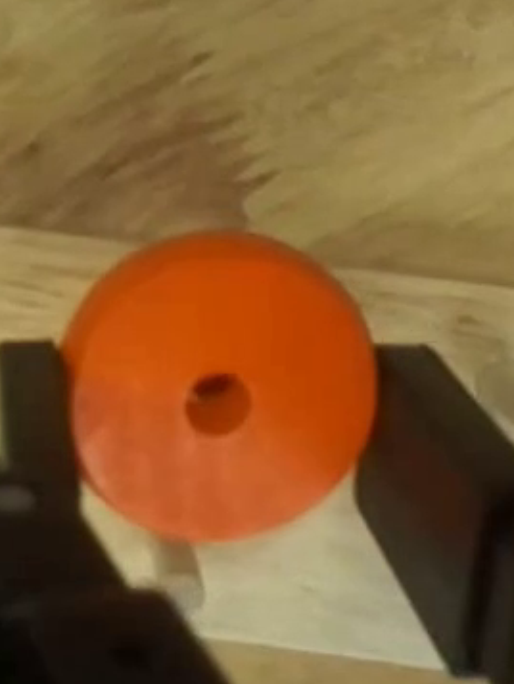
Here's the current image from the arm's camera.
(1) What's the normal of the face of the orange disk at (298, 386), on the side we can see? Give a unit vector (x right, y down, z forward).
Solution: (0.25, 0.25, -0.94)
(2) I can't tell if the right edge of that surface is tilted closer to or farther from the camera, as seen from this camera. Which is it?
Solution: farther
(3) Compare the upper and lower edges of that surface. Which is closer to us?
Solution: upper
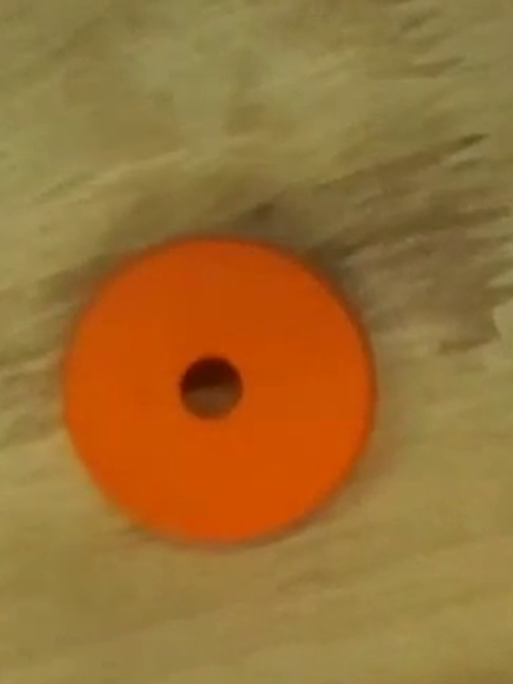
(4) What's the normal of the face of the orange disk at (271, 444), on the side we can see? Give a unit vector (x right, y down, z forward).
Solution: (0.03, 0.08, -1.00)
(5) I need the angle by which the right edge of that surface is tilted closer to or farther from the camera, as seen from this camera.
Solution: 2 degrees farther
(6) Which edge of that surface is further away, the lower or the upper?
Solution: lower
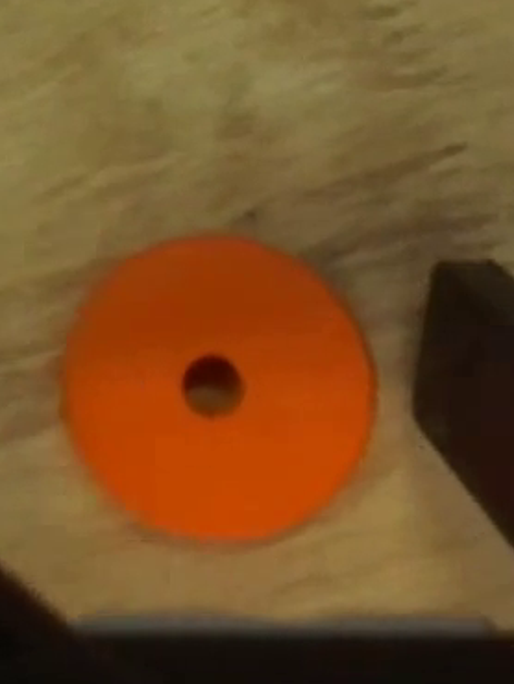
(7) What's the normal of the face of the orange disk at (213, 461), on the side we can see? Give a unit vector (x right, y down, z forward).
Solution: (0.12, 0.06, -0.99)
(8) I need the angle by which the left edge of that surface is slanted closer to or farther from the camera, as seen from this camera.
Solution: 5 degrees closer
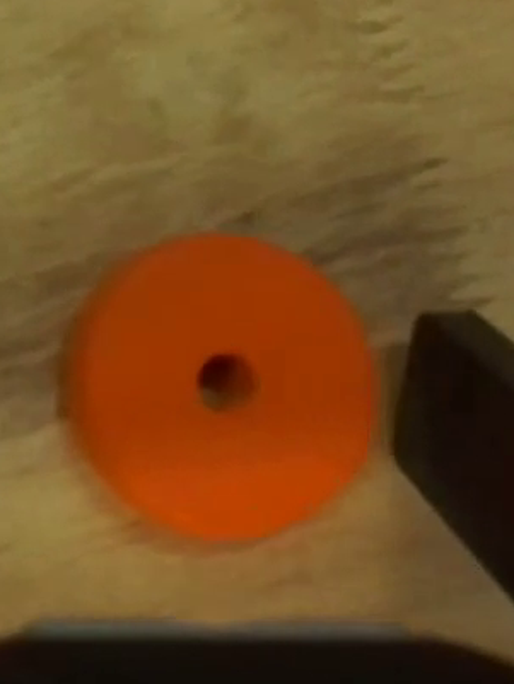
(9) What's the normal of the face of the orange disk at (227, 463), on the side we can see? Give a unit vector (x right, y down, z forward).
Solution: (0.35, 0.01, -0.94)
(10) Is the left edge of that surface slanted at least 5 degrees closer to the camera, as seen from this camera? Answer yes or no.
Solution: yes
